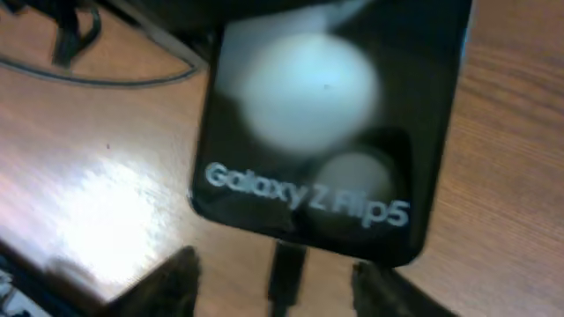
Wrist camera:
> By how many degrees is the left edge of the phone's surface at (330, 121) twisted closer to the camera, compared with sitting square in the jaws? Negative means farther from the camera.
-13
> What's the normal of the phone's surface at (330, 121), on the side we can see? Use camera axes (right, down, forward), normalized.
(-0.22, 0.01, -0.97)
